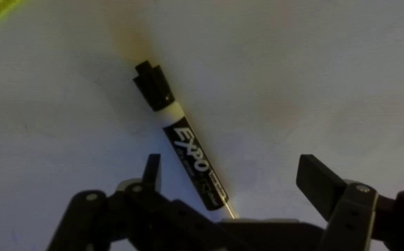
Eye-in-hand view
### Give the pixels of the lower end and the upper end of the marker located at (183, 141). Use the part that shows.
(227, 222) and (141, 63)

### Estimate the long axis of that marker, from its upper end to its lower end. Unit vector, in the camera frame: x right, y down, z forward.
[0.44, 0.86, 0.26]

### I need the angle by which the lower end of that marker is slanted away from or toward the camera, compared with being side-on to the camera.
19° away from the camera

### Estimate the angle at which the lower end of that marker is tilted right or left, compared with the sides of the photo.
28° right

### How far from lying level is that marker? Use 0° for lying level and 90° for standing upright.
1°

